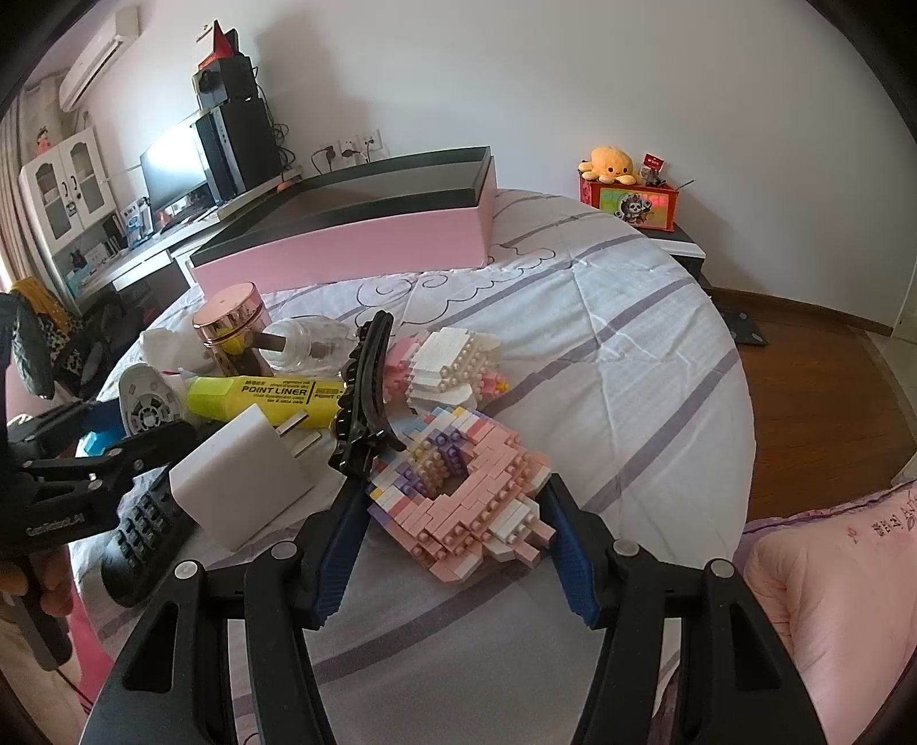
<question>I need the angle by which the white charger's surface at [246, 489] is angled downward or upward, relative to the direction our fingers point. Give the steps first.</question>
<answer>Normal (right, down, forward): x=0.64, y=0.20, z=-0.74
Fingers: x=-0.02, y=-0.20, z=0.98
Result: 3 deg down</answer>
